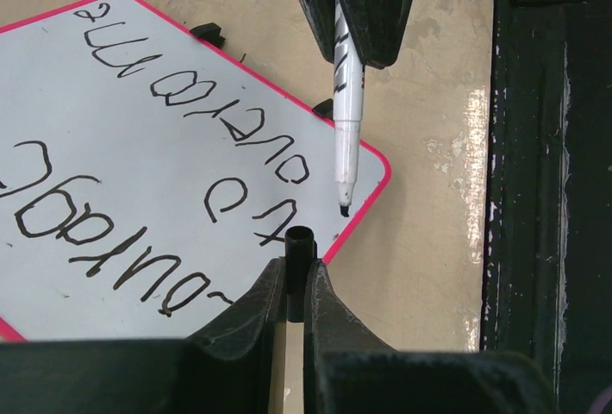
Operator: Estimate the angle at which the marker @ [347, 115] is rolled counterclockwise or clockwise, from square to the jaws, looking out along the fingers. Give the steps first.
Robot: Ends: upper [347, 0]; lower [347, 216]
Axis, lower to upper (right, down, forward): (-0.03, -0.96, -0.27)
Fingers: (0.02, -0.74, 0.67)
Result: 2° CCW
